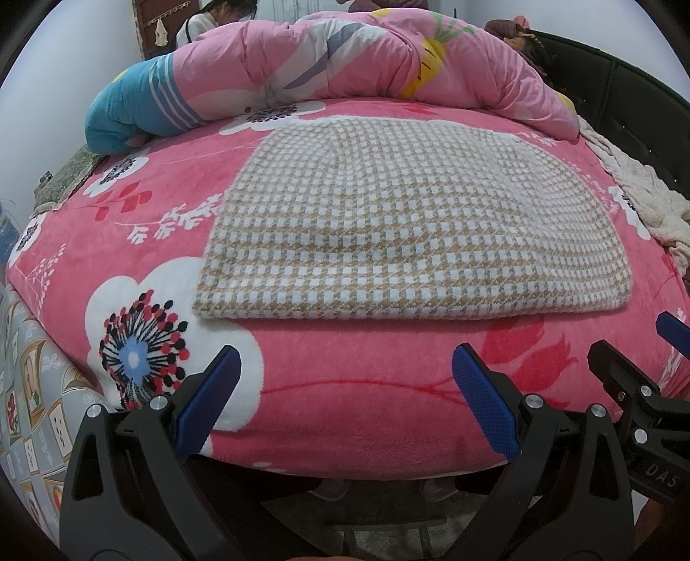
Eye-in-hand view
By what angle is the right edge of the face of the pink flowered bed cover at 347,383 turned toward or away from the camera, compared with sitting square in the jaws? 3 deg toward the camera
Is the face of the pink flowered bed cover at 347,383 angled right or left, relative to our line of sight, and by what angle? 2 deg left
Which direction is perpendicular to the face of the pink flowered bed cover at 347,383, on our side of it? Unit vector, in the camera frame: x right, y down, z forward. (-0.04, -0.32, -0.95)
